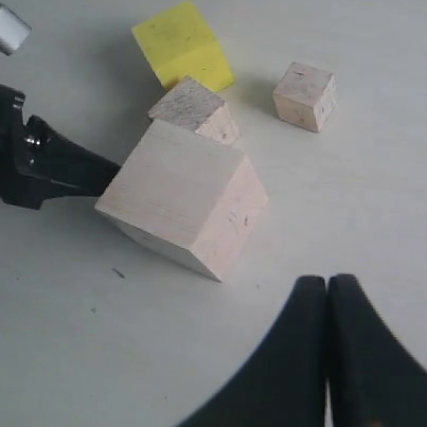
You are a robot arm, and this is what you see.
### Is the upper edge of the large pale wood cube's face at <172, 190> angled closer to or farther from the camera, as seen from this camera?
Farther.

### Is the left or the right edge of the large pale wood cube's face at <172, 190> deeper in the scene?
Left.

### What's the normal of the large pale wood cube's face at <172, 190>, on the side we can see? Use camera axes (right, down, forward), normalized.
(-0.32, -0.34, -0.88)

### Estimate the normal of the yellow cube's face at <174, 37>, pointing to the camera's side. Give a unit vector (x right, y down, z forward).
(-0.29, -0.40, -0.87)

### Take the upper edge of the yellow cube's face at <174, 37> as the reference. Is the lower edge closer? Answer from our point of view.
Yes.

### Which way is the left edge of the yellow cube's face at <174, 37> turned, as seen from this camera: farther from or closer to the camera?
Farther.

